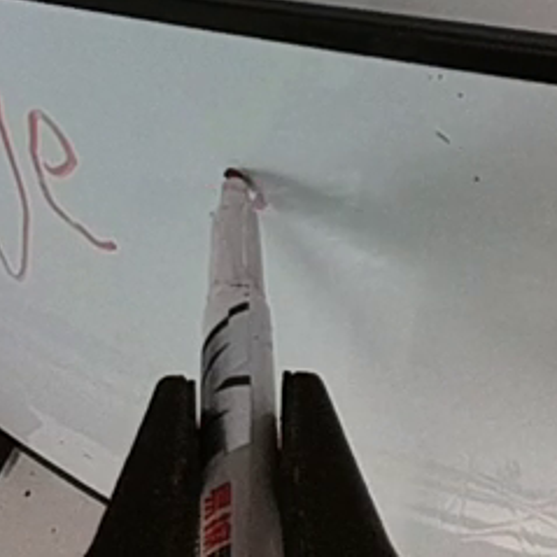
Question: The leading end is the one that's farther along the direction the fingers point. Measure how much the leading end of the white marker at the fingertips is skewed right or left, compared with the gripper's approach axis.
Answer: 1° left

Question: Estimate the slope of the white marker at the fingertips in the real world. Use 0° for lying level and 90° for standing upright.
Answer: 32°

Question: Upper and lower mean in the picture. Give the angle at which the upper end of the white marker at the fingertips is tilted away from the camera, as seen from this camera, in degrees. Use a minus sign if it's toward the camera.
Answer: 53

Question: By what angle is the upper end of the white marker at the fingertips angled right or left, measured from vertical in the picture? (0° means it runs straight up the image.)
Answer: 1° left

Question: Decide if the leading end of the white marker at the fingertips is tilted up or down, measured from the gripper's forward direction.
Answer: Down

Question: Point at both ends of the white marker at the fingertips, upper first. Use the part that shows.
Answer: (x=234, y=171) and (x=242, y=556)

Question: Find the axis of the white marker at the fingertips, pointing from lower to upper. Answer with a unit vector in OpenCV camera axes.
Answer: (-0.06, -0.57, 0.82)

